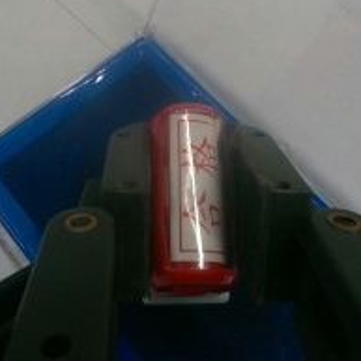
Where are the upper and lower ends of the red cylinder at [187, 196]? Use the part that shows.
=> [182, 104] and [193, 294]
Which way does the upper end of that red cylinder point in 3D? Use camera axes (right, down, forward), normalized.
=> (-0.04, -0.94, 0.33)
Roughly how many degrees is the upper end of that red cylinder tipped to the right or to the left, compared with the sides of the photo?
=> Left by 3 degrees
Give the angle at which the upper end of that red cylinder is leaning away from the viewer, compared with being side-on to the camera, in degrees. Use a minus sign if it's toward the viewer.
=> 18
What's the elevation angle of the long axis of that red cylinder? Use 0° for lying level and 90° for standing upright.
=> 3 degrees
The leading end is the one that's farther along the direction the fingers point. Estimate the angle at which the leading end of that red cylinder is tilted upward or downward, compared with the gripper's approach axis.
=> Up by 46 degrees
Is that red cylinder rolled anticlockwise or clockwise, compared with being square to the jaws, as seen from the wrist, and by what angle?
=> Anticlockwise by 1 degree
